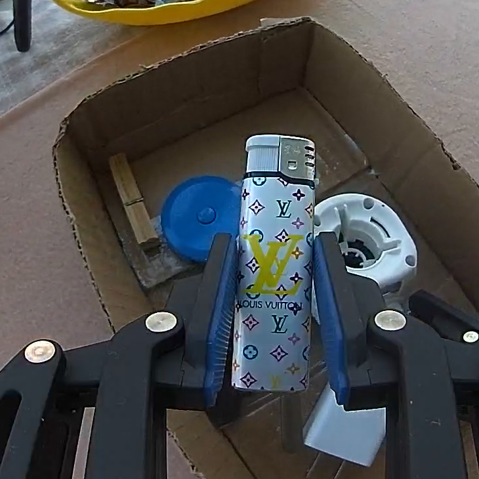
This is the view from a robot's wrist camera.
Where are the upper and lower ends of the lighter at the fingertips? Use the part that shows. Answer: column 276, row 134 and column 269, row 391
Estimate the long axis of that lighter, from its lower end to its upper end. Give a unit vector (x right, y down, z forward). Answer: x=0.04, y=-1.00, z=0.08
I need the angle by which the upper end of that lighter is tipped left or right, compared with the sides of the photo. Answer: right by 1°
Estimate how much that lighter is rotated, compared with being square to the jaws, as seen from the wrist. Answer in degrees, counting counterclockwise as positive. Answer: -2
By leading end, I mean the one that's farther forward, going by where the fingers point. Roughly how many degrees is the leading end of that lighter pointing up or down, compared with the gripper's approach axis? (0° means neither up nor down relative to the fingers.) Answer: up by 56°
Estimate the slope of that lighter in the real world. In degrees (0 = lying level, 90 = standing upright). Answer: 15°
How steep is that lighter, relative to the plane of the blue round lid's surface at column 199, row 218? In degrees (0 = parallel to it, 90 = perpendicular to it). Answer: 14°
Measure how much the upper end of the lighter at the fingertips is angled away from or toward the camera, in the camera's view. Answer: away from the camera by 1°
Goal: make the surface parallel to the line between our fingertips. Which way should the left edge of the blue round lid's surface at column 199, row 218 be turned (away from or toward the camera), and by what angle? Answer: turn it toward the camera by 1°
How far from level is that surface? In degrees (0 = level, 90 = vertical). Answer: 3°
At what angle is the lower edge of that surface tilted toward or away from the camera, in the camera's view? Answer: toward the camera by 22°
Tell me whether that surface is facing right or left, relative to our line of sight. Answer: left
